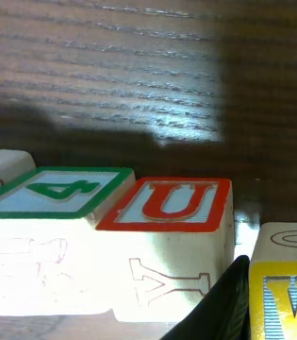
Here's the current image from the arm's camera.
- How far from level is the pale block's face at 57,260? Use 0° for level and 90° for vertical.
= 3°
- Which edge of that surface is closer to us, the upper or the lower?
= upper
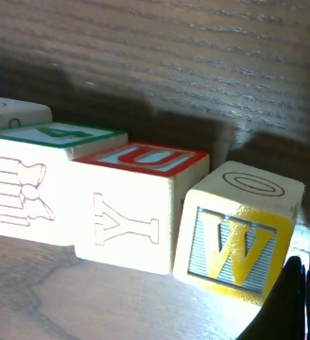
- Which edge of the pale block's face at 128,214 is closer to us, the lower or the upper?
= upper
